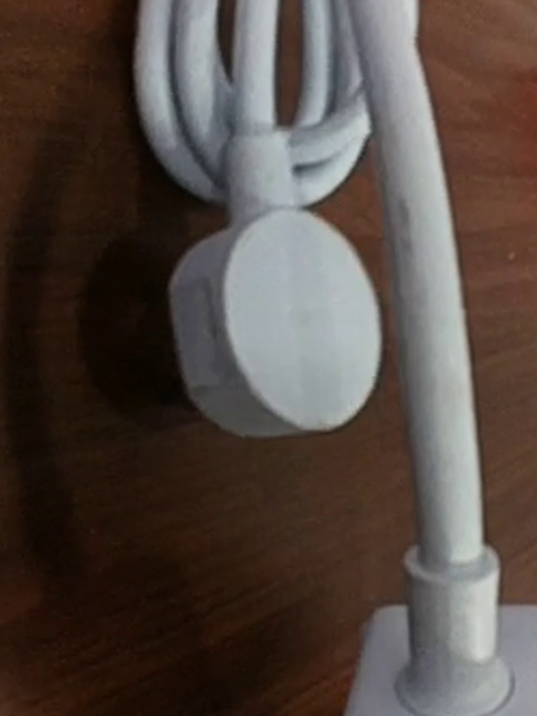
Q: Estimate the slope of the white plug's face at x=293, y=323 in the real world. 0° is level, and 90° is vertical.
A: 6°
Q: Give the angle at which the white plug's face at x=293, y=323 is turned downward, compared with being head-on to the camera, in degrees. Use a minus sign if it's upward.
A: -5
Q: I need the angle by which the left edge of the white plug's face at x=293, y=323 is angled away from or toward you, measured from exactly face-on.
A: 44° toward me
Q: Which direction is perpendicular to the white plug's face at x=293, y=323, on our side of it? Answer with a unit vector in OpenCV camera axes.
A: x=0.66, y=-0.04, z=-0.75
